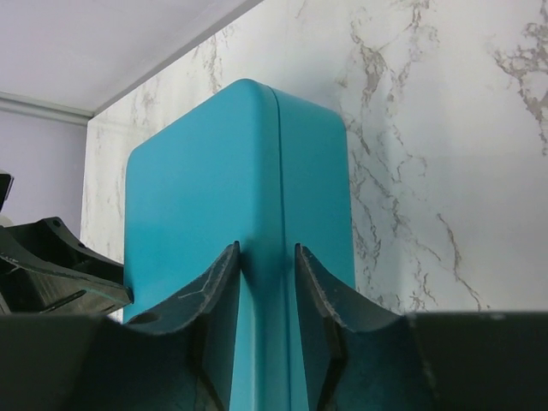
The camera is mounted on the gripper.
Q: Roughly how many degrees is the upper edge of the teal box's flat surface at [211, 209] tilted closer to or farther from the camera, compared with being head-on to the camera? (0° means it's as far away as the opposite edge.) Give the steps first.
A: Normal (right, down, forward): (-0.73, -0.05, -0.68)
Result: 5° farther
